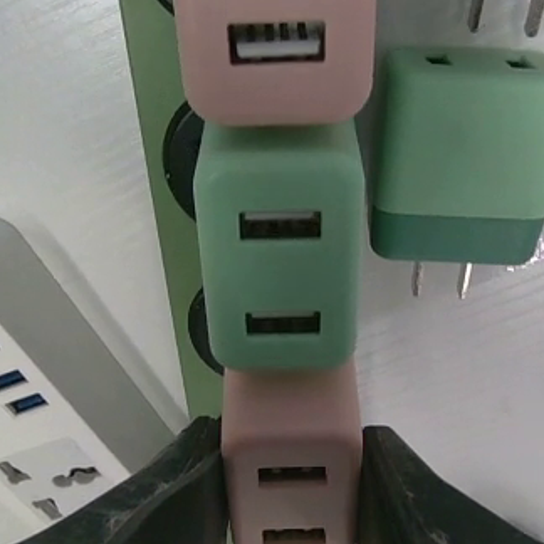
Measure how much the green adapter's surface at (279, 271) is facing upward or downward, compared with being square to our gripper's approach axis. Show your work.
Normal (right, down, forward): (-0.06, 0.51, -0.86)
Fingers: (0.04, -0.69, 0.72)
Result: 13° upward
